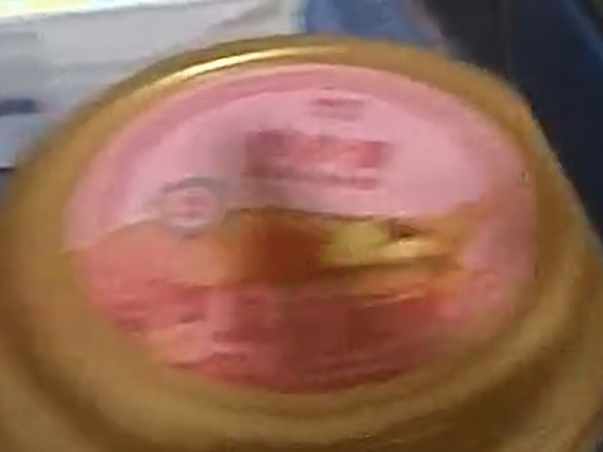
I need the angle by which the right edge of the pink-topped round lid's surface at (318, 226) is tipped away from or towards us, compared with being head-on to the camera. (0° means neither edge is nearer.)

3° away

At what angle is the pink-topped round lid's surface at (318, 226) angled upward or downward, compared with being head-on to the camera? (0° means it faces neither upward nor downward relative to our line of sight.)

39° up

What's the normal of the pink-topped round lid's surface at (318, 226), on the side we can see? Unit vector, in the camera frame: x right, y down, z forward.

(0.04, -0.63, -0.78)

